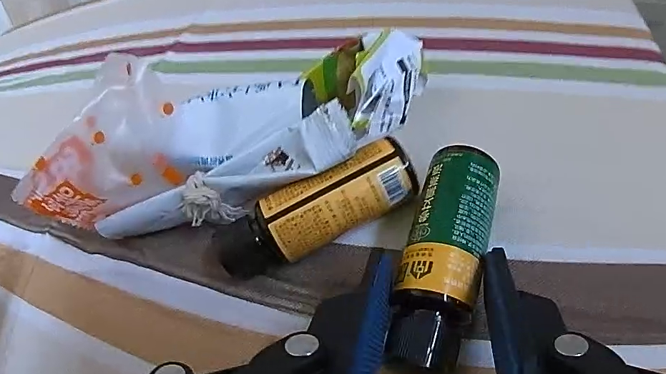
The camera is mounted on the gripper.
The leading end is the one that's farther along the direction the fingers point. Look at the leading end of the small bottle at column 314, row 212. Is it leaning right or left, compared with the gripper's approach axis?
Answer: right
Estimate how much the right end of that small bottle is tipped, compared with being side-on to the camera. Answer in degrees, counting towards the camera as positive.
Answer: 5
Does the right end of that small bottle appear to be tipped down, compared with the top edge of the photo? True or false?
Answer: false
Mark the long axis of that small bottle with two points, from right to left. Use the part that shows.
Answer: column 409, row 161 and column 220, row 263
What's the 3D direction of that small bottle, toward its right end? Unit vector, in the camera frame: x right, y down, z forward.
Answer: [0.88, -0.47, -0.02]
